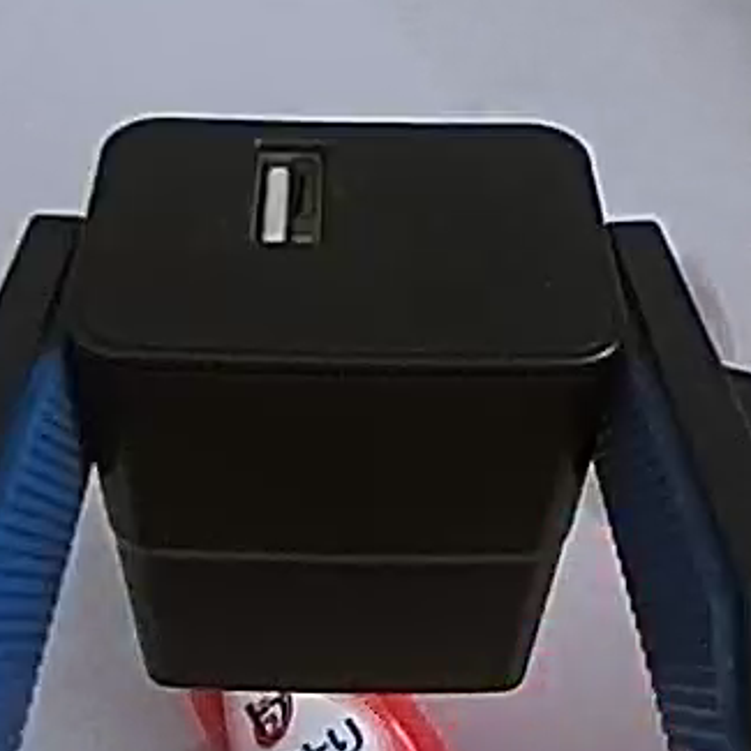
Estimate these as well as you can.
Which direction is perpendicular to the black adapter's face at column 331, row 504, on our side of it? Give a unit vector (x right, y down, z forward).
(-0.02, 0.80, -0.60)
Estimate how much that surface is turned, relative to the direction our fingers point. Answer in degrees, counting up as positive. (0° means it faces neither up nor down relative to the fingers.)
-18
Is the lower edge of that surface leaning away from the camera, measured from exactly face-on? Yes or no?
Yes.
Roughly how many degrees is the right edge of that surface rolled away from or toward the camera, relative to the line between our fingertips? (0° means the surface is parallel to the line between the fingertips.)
Toward the camera by 3°.
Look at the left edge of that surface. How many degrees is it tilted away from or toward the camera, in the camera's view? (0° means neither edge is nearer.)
Away from the camera by 5°.
